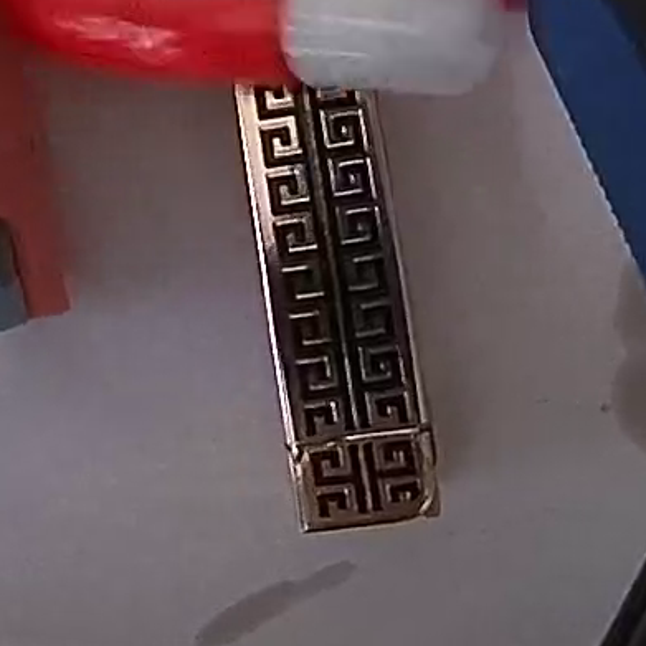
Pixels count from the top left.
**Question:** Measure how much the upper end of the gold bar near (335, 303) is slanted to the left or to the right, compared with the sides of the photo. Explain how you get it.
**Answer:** Ends: upper (299, 75); lower (370, 527)
Result: to the left by 9 deg

